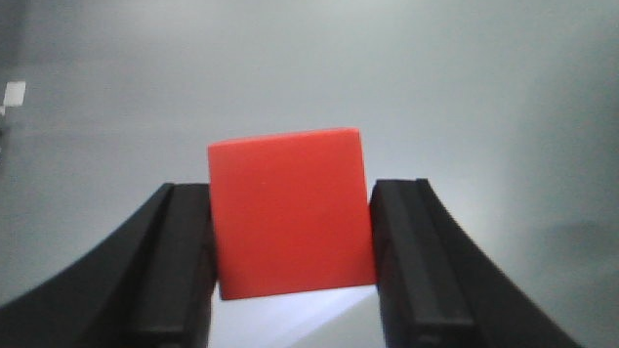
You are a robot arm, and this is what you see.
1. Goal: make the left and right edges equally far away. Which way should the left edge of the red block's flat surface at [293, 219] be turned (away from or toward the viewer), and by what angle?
turn it 3 degrees away from the viewer
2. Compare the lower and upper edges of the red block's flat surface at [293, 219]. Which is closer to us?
upper
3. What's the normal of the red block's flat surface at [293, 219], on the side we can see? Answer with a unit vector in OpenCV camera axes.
[0.09, 0.13, -0.99]
